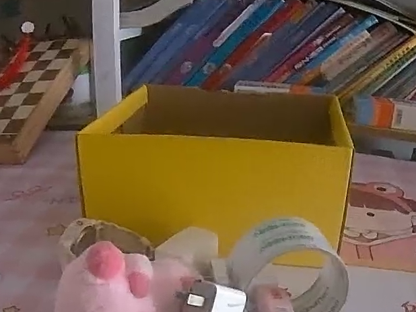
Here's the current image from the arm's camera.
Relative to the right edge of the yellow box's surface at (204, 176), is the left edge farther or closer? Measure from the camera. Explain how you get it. Normal (right, down, forward): [-0.16, 0.33, -0.93]
Result: Farther
